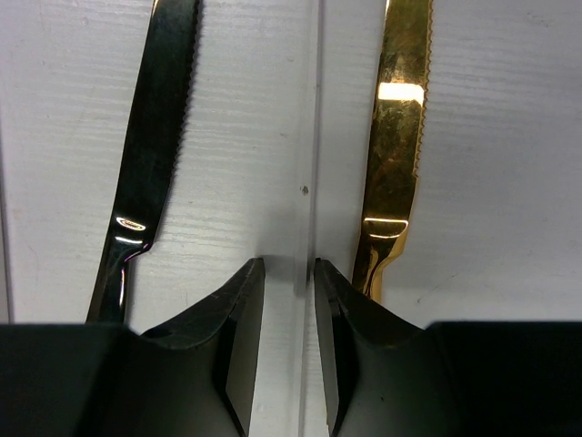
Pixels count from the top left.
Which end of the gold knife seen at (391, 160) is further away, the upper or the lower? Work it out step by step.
Ends: upper (414, 0); lower (371, 300)
Axis, lower to upper (right, down, forward): (0.04, -0.93, -0.36)
Result: Lower
